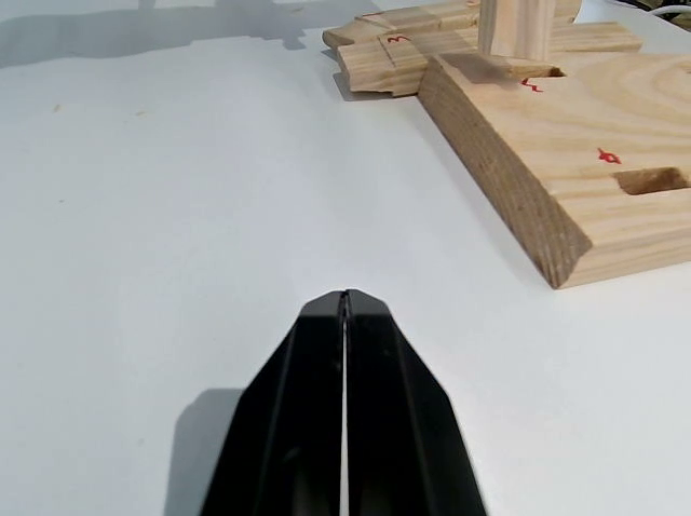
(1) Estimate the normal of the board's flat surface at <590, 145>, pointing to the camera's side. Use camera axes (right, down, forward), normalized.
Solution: x=0.05, y=-0.63, z=-0.78
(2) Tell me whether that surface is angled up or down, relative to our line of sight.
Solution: up
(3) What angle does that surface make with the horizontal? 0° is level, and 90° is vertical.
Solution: 2°
